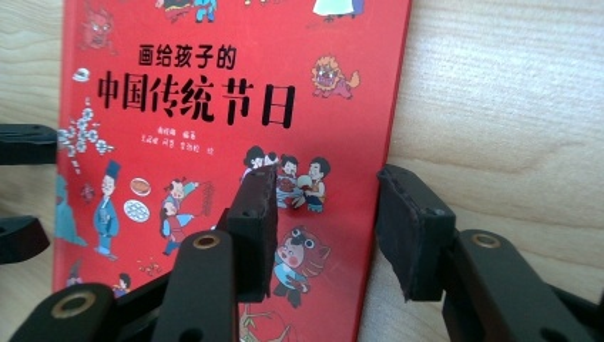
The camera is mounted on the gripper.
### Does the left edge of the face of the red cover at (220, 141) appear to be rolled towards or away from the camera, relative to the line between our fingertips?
away

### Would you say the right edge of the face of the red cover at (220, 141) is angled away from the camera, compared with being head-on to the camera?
no

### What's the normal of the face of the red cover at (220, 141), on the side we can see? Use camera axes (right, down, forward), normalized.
[-0.36, 0.05, -0.93]

